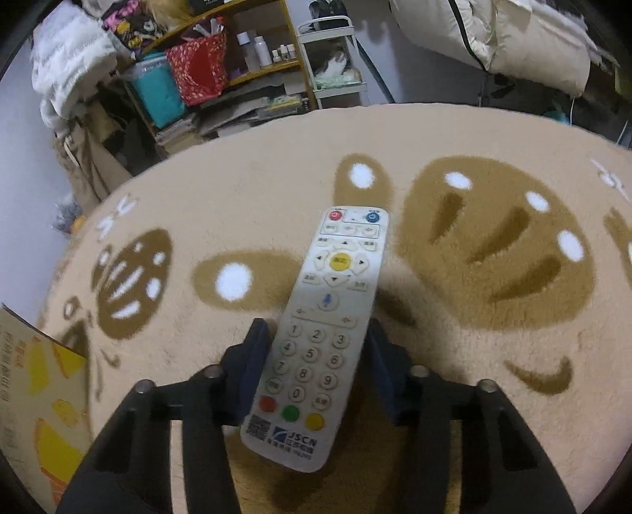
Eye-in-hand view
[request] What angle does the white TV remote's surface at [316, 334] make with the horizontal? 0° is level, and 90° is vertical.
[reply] 2 degrees
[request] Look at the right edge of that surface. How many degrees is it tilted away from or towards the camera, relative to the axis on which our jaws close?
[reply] towards the camera by 14 degrees
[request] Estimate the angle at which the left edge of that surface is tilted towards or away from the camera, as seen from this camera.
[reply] away from the camera by 14 degrees
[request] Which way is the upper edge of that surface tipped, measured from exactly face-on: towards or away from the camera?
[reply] away from the camera
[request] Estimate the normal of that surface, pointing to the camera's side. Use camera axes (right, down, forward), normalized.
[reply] [-0.24, -0.56, -0.79]
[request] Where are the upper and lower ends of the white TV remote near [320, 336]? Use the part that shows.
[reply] [357, 202] and [279, 465]
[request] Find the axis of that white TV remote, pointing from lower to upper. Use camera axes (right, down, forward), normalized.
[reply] [0.28, -0.82, 0.49]
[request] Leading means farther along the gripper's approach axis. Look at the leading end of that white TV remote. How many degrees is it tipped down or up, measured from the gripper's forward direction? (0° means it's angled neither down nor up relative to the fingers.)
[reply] up by 46 degrees
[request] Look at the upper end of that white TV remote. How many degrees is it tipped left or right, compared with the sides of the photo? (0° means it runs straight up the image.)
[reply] right by 17 degrees
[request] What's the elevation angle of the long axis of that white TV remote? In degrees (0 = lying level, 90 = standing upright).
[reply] 0 degrees
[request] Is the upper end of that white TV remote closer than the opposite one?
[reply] no
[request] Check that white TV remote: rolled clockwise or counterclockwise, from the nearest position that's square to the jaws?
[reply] clockwise
